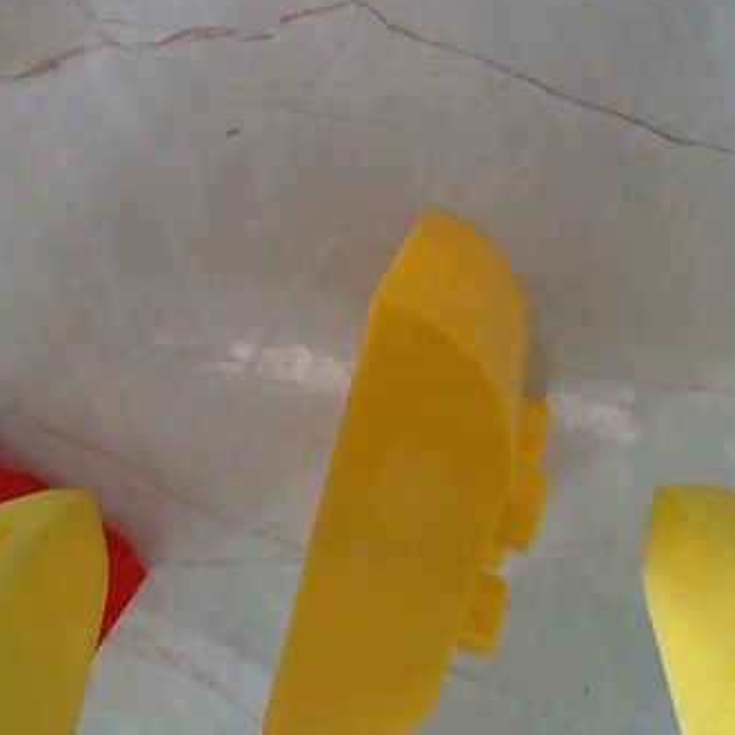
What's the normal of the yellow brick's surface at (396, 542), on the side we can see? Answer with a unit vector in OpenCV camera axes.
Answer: [-0.22, 0.43, -0.88]
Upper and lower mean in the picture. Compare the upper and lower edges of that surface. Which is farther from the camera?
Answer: the lower edge
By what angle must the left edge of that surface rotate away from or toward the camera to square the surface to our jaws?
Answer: turn it 13° toward the camera
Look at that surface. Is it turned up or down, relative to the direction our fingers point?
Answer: up
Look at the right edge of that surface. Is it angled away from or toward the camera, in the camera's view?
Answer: toward the camera
